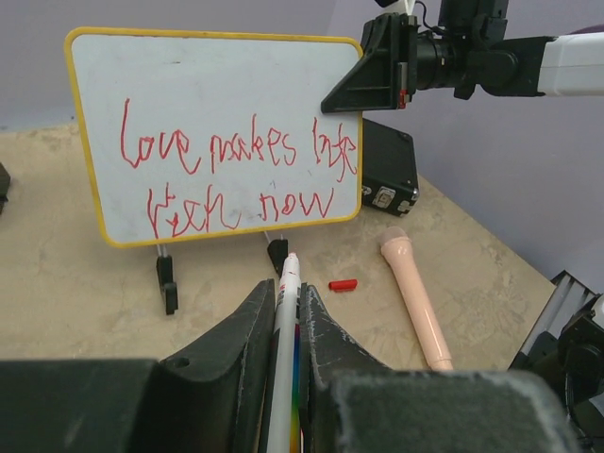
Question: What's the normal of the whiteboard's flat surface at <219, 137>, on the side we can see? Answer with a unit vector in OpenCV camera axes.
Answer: [0.32, 0.20, -0.93]

